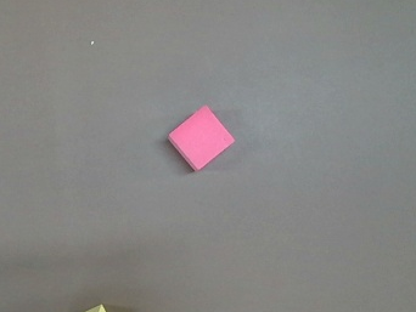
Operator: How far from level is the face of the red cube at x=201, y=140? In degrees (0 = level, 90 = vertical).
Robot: 2°
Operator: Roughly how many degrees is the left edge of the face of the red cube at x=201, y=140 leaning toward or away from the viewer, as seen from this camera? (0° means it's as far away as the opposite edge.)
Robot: toward the viewer by 5°
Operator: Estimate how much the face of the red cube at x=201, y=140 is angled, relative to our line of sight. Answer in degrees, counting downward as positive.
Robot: -6
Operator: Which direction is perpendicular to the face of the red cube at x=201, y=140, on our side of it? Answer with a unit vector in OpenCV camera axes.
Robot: x=0.10, y=-0.06, z=-0.99
